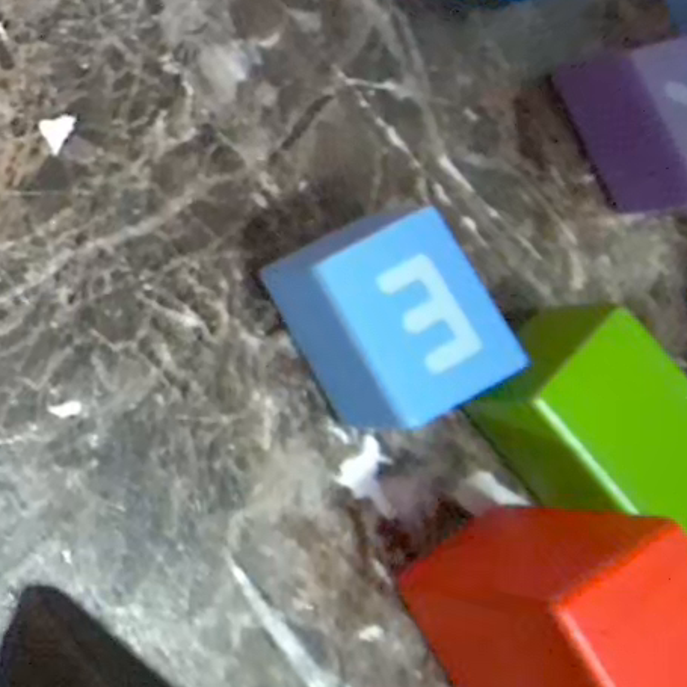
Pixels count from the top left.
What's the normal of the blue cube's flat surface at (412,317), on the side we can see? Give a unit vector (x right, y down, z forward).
[0.65, -0.11, -0.75]

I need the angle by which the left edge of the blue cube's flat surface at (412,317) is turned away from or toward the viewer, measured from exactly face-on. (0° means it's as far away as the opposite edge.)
44° toward the viewer

